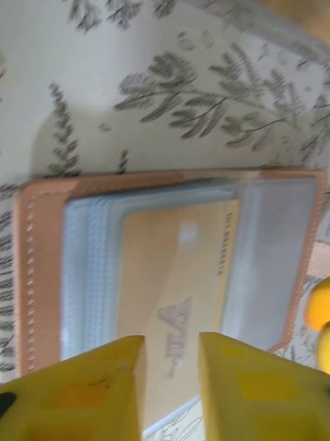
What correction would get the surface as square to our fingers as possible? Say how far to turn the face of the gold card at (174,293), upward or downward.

turn it 4° down

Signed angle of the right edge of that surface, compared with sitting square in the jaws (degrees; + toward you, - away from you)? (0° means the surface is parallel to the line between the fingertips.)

-43

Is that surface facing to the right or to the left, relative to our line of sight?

right

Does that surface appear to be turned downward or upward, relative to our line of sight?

down

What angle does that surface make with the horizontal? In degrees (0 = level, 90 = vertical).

1°

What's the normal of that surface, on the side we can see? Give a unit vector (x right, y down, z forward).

x=0.67, y=0.26, z=-0.69

